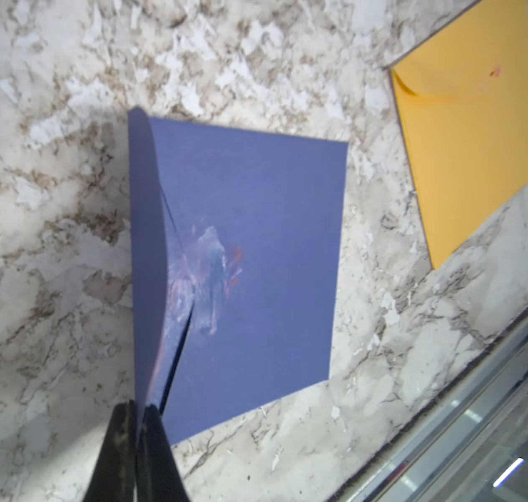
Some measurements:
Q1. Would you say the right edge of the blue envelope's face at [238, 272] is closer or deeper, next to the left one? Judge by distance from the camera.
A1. Deeper

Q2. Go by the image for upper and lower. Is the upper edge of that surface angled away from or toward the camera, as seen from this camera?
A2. Toward

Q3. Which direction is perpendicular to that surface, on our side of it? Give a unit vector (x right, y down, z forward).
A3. (0.73, 0.10, -0.68)

